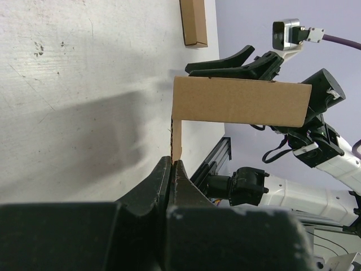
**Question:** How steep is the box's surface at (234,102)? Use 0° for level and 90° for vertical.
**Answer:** 74°

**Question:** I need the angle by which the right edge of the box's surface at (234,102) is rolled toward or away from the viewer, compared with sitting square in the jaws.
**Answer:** toward by 7°

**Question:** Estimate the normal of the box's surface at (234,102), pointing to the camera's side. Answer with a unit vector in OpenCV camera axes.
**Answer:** [-0.14, 0.19, -0.97]

